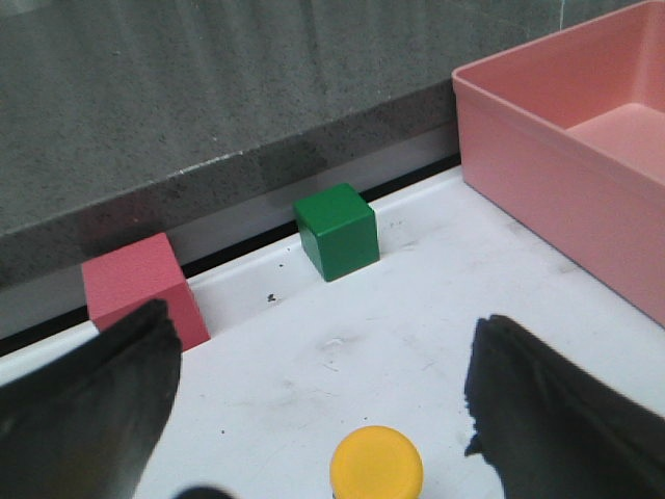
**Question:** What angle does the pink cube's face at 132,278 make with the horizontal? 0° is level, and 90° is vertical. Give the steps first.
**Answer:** Normal (right, down, forward): [-0.14, -0.74, -0.66]
Up: [-0.14, -0.73, -0.67]
Result: 1°.

